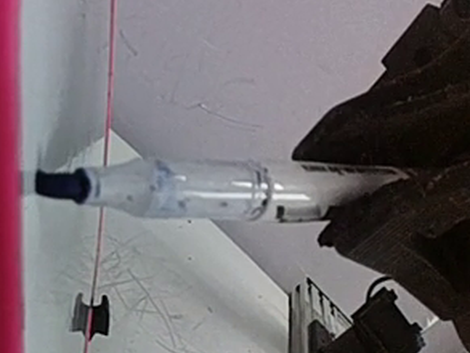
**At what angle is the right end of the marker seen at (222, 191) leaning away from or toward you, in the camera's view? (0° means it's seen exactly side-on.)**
away from me by 39°

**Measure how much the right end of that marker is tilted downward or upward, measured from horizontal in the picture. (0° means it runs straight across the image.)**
0°

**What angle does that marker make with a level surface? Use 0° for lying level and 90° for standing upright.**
24°

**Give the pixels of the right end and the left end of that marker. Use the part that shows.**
(408, 190) and (36, 192)

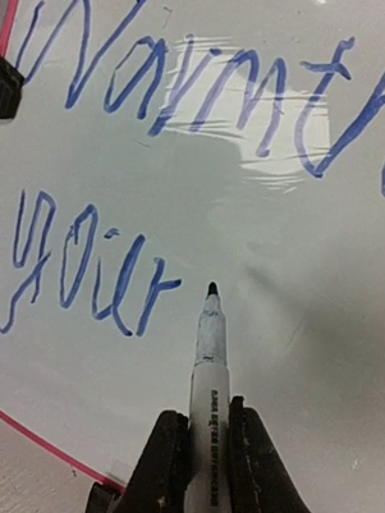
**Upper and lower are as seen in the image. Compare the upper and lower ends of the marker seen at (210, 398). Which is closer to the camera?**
the lower end

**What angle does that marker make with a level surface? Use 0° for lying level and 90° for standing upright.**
26°

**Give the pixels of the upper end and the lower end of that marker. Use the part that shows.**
(212, 283) and (208, 512)

